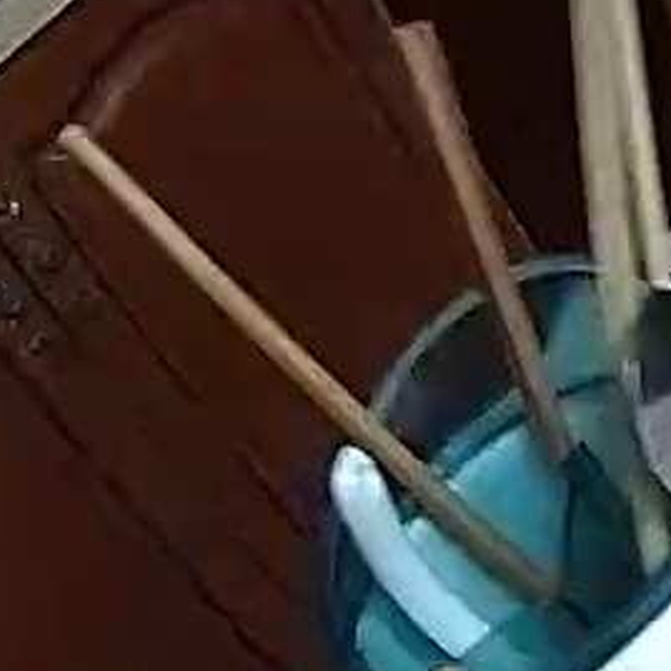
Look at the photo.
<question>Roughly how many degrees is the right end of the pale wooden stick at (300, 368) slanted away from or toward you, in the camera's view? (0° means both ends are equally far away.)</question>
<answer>11 degrees away.</answer>
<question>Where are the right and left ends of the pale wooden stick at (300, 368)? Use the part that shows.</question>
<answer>(550, 601) and (66, 125)</answer>
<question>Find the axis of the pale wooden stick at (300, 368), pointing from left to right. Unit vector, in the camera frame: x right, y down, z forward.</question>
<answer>[0.72, 0.67, 0.18]</answer>
